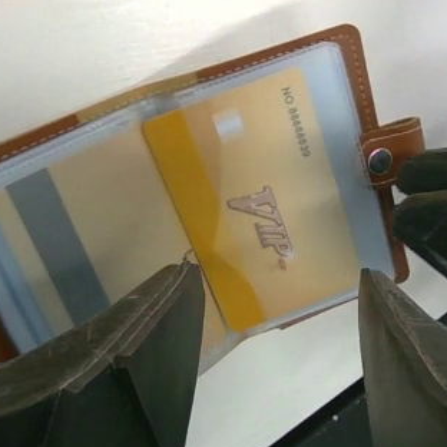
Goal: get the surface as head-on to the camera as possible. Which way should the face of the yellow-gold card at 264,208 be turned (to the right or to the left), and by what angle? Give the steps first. Normal (right, down, forward): [0.04, 0.31, -0.95]
Result: Turn it to the left by 6 degrees
